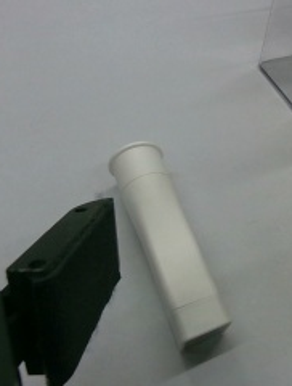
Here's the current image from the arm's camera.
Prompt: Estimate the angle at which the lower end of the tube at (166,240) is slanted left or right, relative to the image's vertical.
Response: 22° right

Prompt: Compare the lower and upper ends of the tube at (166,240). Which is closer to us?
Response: Lower

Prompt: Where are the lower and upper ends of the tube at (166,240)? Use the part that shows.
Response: (206,338) and (127,145)

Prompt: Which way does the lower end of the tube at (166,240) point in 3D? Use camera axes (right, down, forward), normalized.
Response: x=0.31, y=0.79, z=-0.53

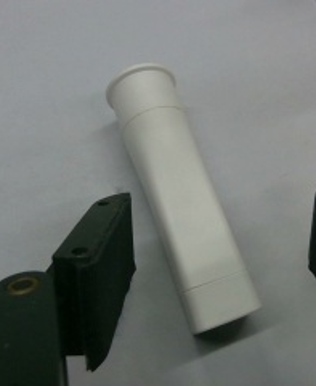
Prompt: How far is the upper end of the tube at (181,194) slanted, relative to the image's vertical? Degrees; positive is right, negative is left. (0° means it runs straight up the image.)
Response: -19

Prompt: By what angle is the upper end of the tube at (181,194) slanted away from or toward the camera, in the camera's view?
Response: 23° away

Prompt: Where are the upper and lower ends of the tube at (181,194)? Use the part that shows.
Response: (135,65) and (227,323)

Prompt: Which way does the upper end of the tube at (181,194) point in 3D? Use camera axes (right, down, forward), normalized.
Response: x=-0.29, y=-0.88, z=0.37

